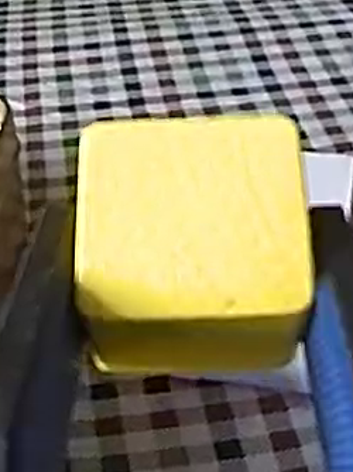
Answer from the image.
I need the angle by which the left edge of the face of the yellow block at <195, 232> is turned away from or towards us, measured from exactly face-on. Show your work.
Normal (right, down, forward): [-0.03, -0.36, -0.93]
Result: away by 1°
